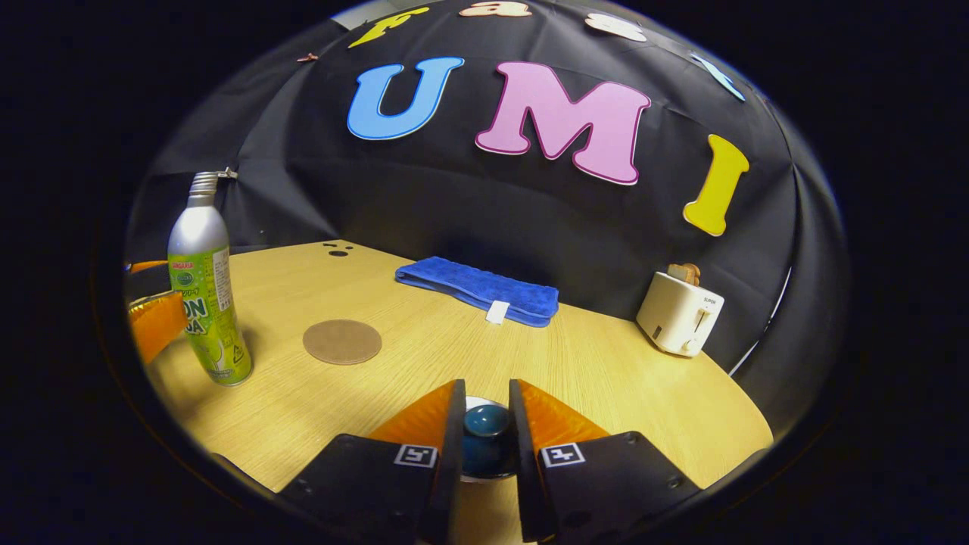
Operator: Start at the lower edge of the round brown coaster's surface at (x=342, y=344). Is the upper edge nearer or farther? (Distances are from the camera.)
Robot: Farther
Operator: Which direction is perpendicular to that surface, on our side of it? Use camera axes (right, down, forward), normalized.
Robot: [0.24, -0.95, -0.21]
